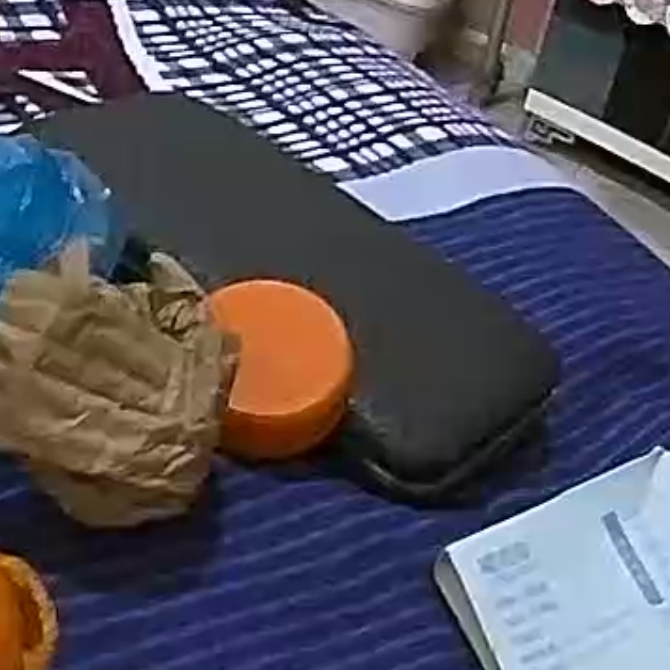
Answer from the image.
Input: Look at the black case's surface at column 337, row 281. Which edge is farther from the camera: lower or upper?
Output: upper
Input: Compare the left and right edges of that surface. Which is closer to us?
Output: left
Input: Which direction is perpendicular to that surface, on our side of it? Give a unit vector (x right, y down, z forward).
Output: x=0.32, y=-0.77, z=-0.56
